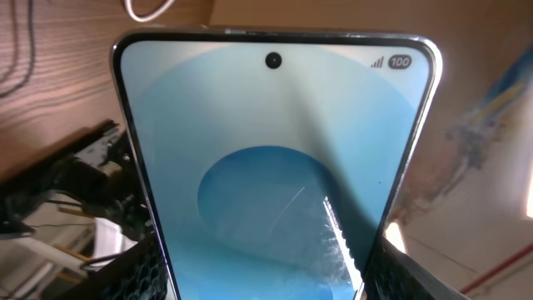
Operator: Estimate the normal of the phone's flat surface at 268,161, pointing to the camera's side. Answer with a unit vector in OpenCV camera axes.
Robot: x=-0.02, y=0.45, z=-0.90
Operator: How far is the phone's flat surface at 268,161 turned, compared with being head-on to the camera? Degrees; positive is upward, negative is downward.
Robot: -29
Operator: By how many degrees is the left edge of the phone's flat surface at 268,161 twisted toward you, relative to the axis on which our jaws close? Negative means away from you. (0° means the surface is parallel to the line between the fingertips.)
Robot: -1
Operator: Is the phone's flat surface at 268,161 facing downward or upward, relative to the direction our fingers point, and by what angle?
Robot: Down by 1°.
